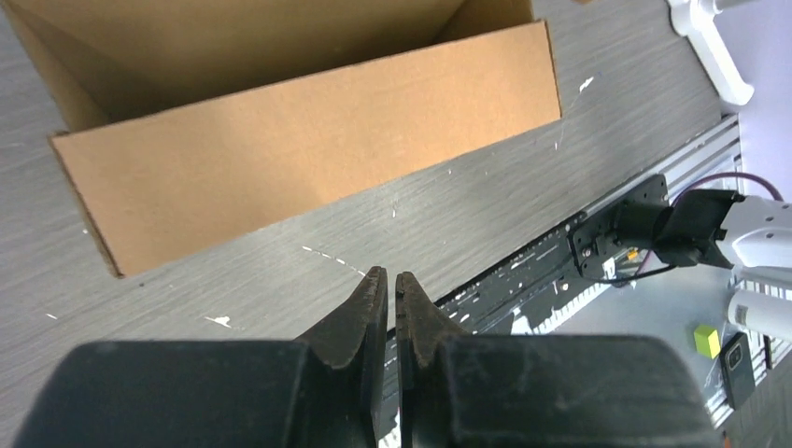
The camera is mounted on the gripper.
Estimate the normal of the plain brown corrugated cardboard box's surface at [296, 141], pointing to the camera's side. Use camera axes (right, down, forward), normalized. [0.45, 0.19, -0.87]
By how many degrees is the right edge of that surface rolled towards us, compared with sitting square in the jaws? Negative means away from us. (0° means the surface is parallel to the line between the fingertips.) -27
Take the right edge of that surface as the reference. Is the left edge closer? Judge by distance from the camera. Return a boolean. true
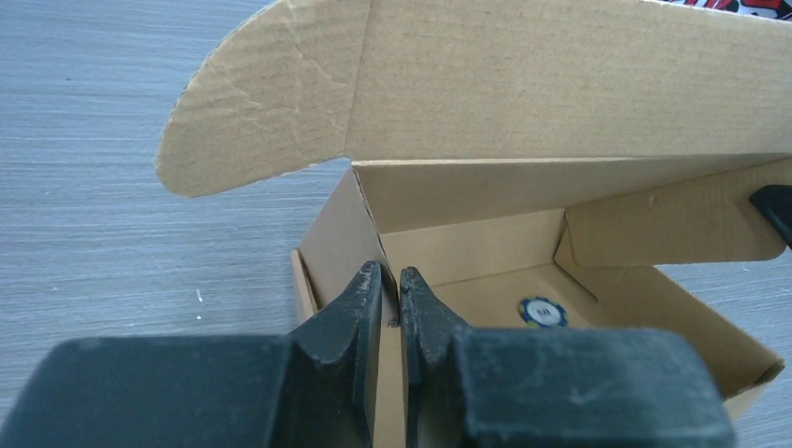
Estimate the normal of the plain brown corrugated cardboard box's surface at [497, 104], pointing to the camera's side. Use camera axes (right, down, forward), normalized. [0.31, 0.60, -0.74]
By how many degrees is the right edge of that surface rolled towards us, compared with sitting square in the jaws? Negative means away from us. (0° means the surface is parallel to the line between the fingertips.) -18
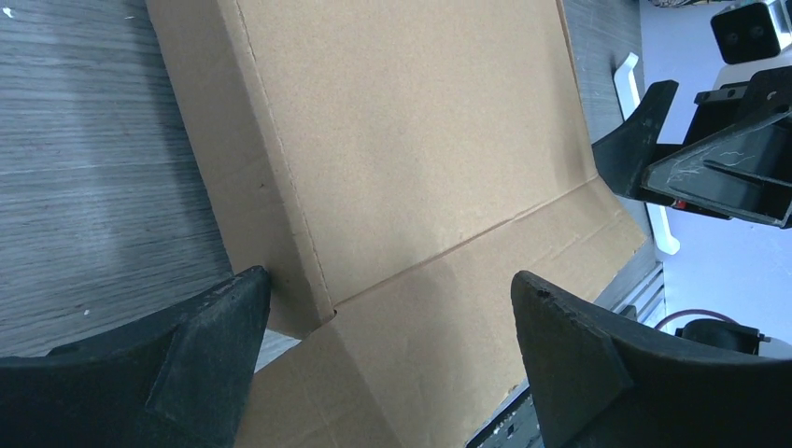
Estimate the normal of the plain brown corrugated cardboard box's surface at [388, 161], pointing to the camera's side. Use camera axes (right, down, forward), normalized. [0.66, -0.15, -0.73]
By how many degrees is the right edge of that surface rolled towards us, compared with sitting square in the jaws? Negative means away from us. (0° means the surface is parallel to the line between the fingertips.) -42
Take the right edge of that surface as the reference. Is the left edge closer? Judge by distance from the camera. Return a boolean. true
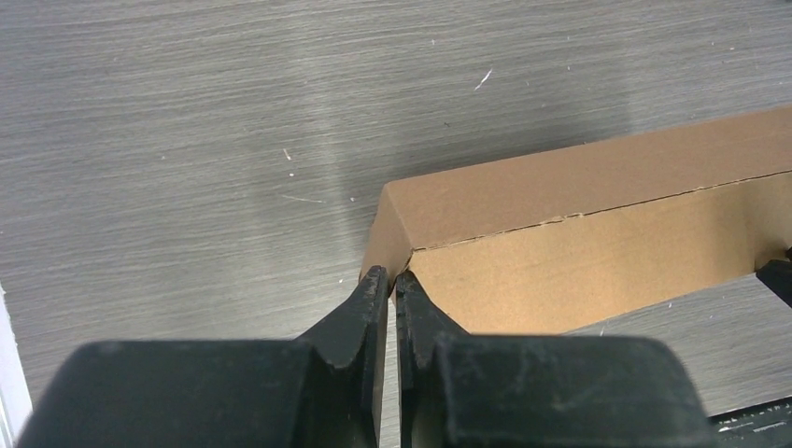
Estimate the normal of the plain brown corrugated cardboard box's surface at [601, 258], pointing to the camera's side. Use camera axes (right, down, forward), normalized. [0.09, 0.06, -0.99]
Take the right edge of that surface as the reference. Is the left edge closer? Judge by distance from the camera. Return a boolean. true
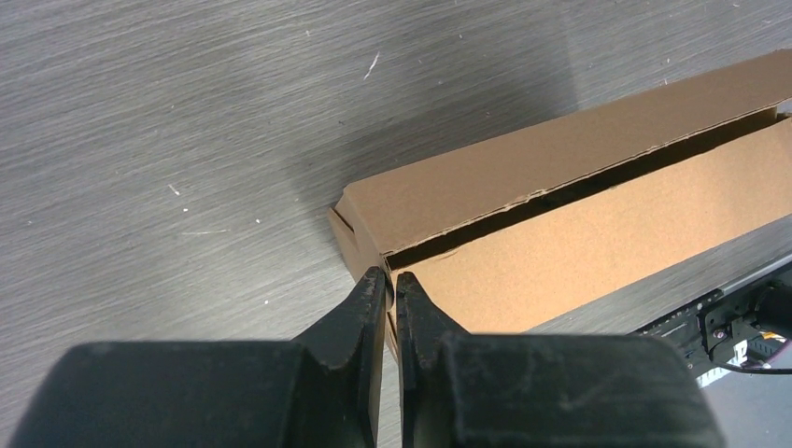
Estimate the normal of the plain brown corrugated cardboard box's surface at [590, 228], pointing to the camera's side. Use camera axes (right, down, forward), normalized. [0.26, 0.20, -0.94]
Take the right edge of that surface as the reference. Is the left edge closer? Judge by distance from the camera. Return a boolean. true
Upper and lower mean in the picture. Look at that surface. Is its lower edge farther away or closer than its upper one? farther away
